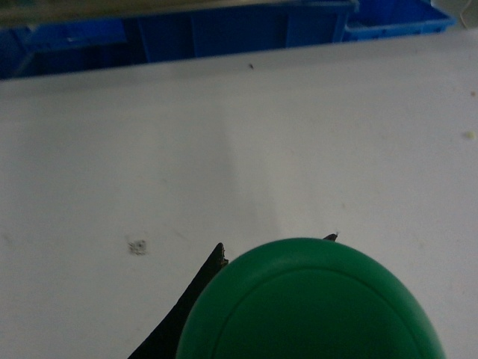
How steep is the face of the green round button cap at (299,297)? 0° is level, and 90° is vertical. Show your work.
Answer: Normal (right, down, forward): (-0.08, -0.60, -0.80)
Up: (-0.04, -0.54, -0.84)
Result: 4 degrees.
